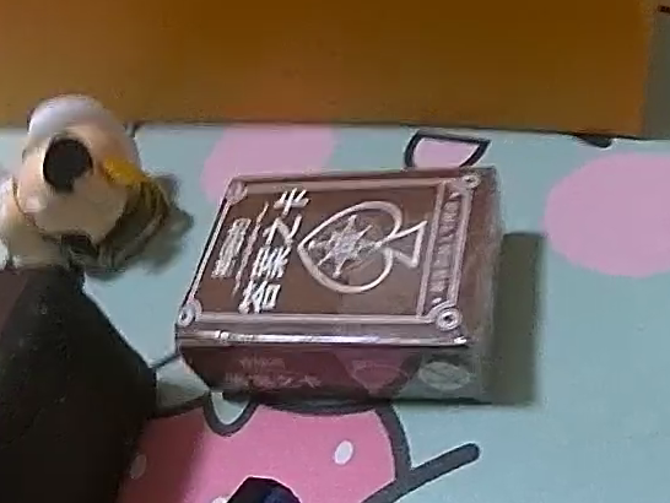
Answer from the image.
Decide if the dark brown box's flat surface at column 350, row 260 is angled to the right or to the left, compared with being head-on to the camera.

to the left

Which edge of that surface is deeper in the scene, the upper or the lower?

the upper edge

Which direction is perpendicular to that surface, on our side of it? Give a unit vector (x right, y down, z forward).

[-0.28, -0.63, -0.72]

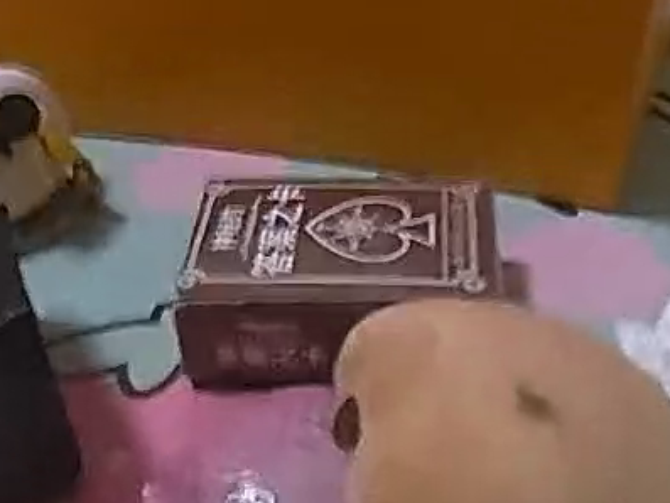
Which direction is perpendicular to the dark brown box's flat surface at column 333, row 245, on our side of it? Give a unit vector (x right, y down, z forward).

[-0.04, -0.81, -0.58]

